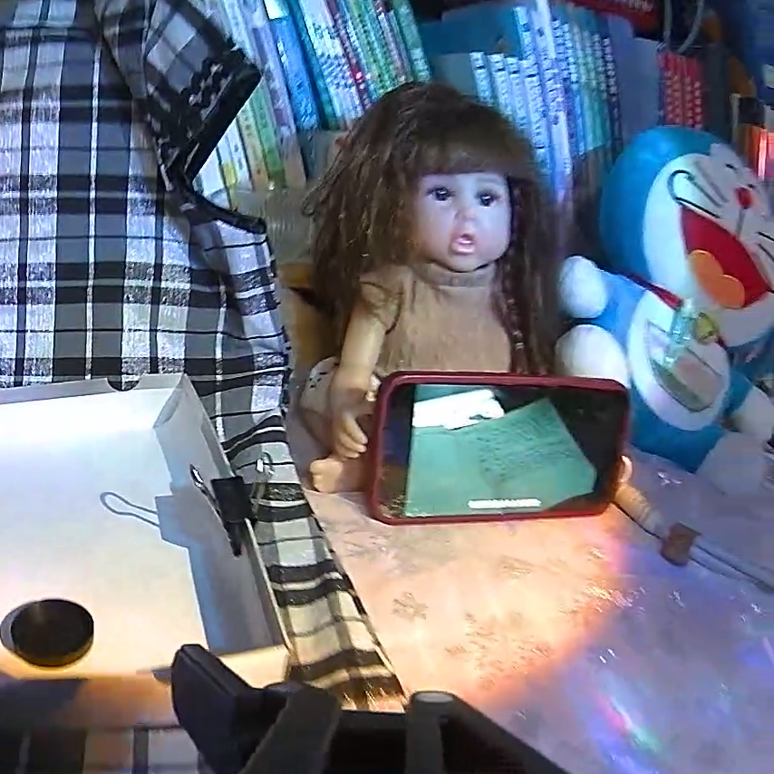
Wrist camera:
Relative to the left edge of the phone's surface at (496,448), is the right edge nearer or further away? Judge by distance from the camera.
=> further away
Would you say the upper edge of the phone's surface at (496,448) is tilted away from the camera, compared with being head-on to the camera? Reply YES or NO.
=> NO
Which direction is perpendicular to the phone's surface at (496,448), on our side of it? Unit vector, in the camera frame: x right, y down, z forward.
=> (0.33, 0.22, -0.92)
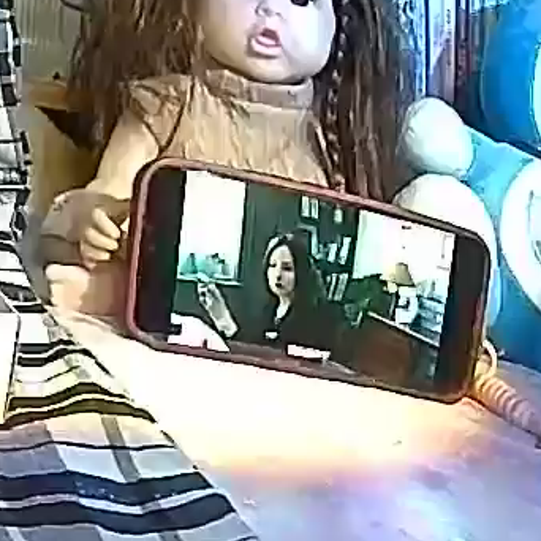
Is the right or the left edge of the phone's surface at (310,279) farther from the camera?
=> the right edge
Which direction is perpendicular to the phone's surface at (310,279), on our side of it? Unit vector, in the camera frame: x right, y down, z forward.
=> (0.37, 0.07, -0.93)
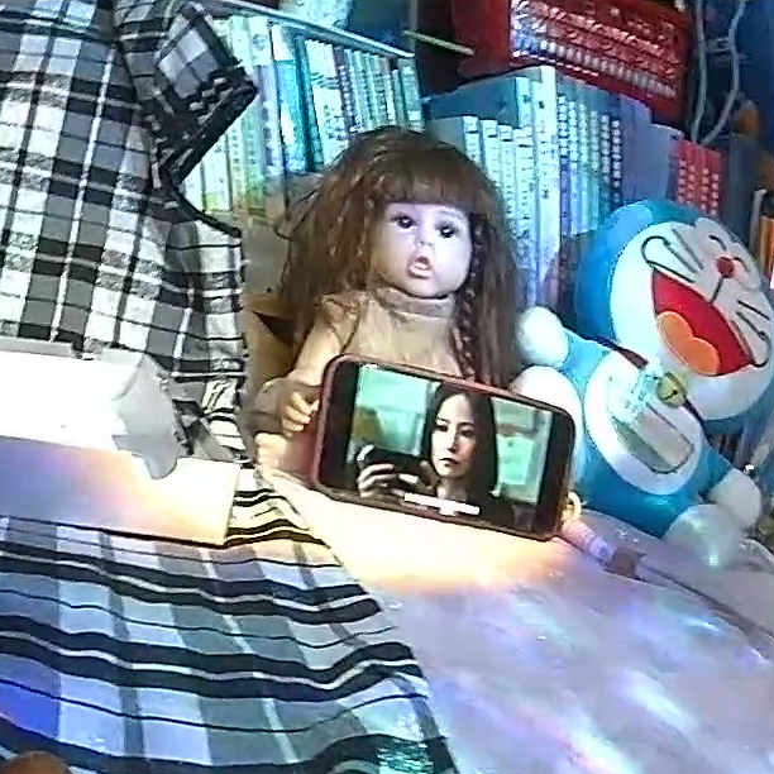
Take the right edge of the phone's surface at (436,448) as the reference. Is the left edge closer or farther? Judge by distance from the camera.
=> closer
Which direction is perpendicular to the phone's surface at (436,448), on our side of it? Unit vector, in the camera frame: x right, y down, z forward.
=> (0.33, 0.02, -0.94)
